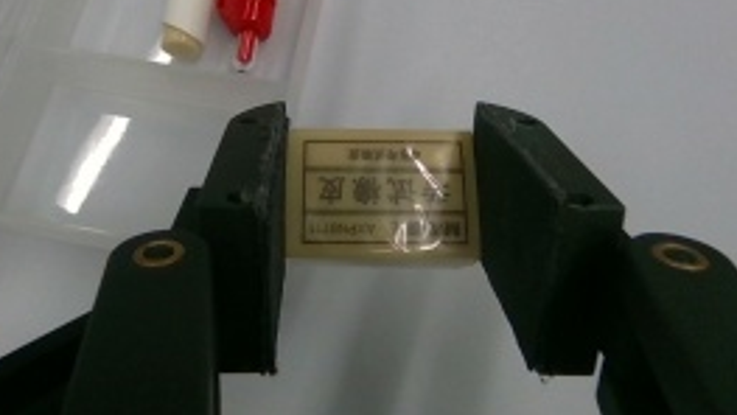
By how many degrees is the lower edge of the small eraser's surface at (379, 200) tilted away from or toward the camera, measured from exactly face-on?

5° toward

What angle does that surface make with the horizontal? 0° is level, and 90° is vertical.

10°

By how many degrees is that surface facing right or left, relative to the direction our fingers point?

2° right

